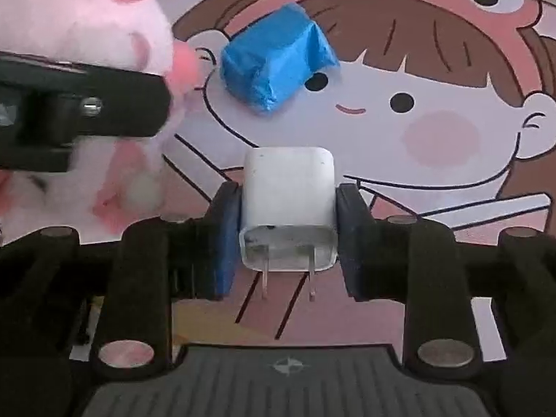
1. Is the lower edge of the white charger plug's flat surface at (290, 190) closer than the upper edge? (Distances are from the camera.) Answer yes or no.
yes
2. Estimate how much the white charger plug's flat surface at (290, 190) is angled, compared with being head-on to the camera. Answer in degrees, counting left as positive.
-1
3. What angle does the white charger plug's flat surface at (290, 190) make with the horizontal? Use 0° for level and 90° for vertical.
6 degrees
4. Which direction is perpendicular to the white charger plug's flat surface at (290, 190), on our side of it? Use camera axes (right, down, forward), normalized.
x=0.00, y=-0.53, z=-0.85
